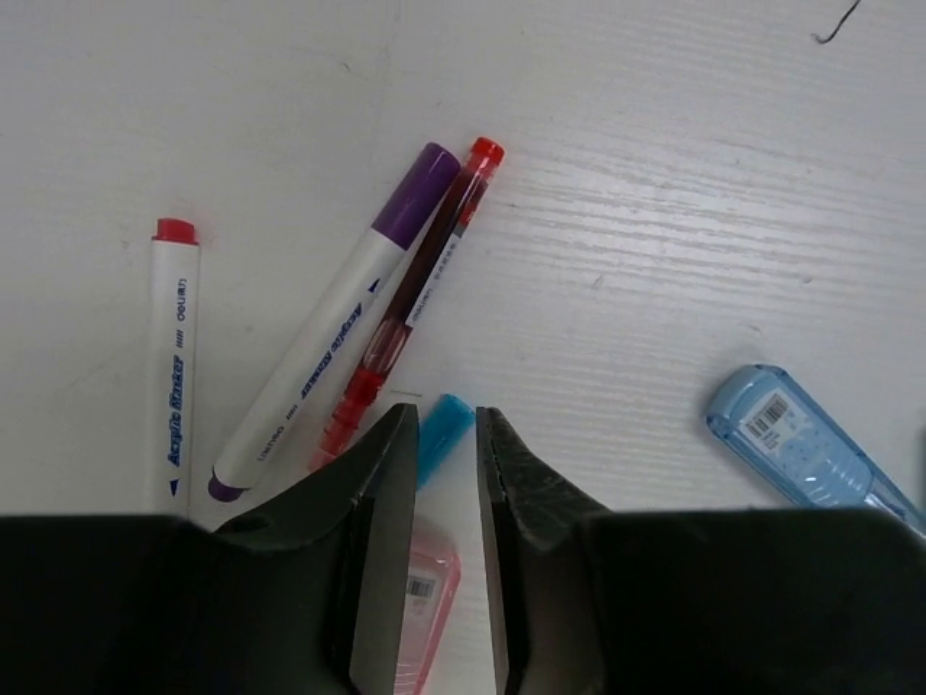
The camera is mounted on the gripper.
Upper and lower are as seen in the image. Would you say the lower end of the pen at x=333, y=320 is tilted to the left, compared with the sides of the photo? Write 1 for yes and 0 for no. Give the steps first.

Ends: lower x=216, y=499; upper x=446, y=151
Result: 1

